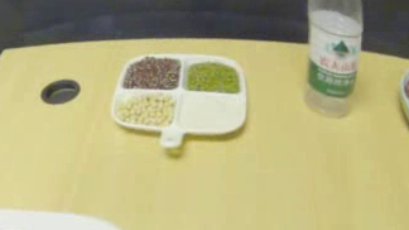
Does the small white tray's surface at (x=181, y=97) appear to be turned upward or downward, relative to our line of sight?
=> up
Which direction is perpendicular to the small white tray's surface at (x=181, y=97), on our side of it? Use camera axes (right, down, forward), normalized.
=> [0.00, -0.77, -0.64]
